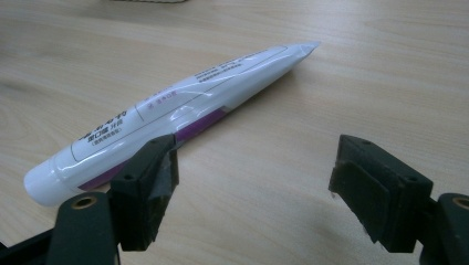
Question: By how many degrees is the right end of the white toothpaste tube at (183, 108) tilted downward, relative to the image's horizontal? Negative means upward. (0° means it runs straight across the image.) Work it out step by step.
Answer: Ends: right (316, 38); left (27, 191)
Result: -28

